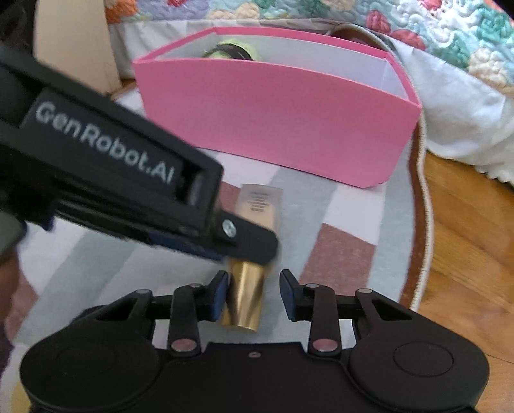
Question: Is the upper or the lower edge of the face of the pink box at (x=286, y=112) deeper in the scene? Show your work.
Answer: Normal (right, down, forward): (-0.32, 0.75, -0.57)
Result: The lower edge.

